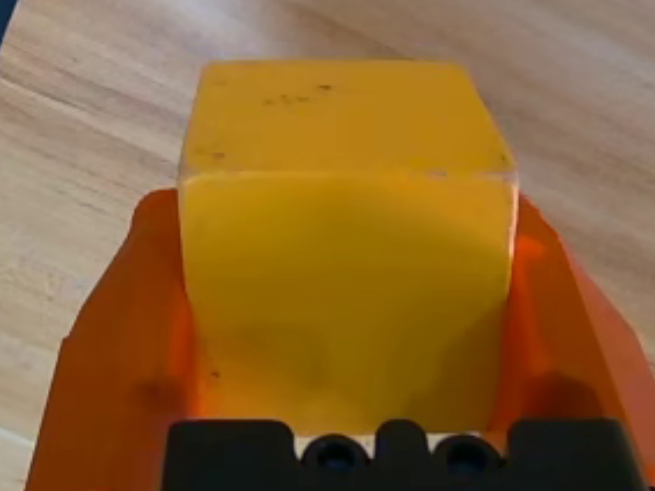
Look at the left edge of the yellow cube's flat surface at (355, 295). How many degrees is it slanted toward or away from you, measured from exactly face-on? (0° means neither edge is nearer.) 3 degrees toward
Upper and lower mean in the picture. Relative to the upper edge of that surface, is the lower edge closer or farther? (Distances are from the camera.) Farther
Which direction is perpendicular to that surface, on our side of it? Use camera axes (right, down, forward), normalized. [0.02, 0.49, -0.87]
